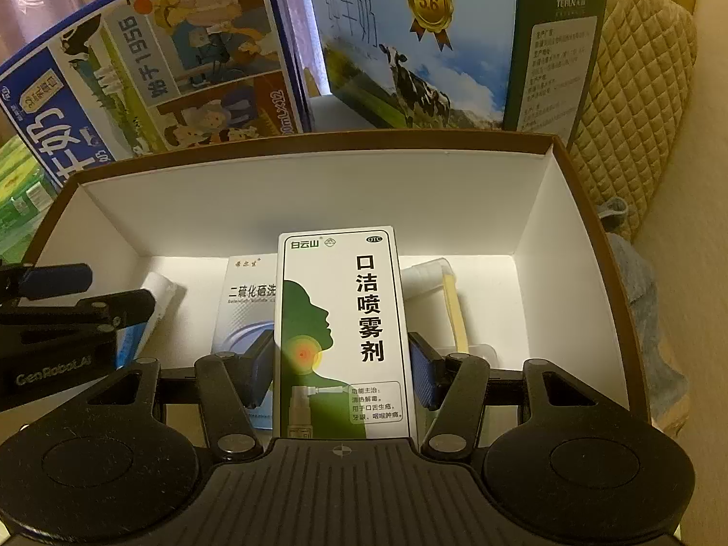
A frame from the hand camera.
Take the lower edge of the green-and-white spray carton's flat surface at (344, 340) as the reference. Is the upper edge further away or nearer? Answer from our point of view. further away
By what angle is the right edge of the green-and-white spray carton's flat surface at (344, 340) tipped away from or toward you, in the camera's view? toward me by 5°
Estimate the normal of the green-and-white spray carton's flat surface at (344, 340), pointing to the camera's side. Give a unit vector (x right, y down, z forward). [-0.03, -0.45, -0.89]
